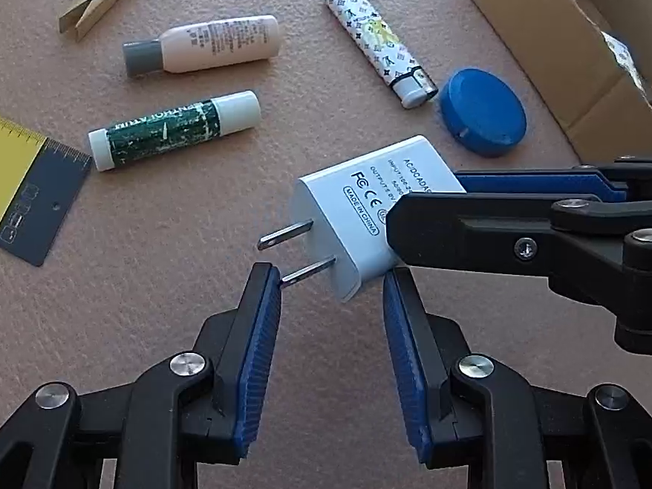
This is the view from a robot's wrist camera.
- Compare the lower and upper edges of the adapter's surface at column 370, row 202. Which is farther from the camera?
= the upper edge
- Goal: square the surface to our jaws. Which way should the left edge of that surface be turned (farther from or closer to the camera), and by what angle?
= turn it 16 degrees farther from the camera
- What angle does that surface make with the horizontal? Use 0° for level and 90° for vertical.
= 0 degrees
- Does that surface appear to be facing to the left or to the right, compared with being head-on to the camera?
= to the right
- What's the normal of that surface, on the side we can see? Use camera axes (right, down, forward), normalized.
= (0.28, -0.32, -0.91)
